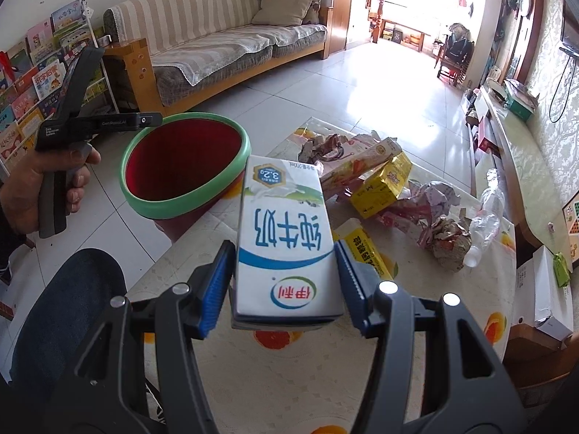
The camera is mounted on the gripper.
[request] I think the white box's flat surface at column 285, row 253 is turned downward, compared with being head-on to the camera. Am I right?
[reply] no
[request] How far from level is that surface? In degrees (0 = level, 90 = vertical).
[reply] 9°
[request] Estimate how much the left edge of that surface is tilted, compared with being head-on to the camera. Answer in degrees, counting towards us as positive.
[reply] 12
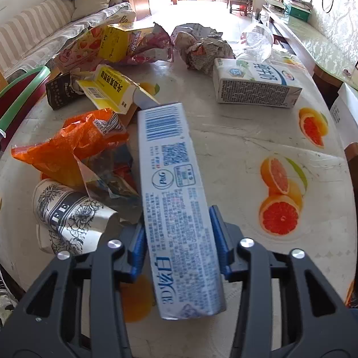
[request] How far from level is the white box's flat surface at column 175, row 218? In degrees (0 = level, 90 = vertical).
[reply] 1°
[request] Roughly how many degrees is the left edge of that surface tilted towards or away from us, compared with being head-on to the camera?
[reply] 6° away
